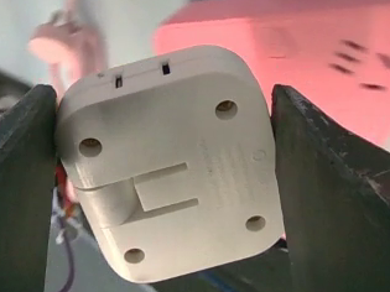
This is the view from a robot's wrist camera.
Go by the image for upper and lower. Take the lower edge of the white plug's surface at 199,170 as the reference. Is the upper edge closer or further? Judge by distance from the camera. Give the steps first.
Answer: Normal (right, down, forward): [0.08, 0.55, -0.83]
Result: Closer
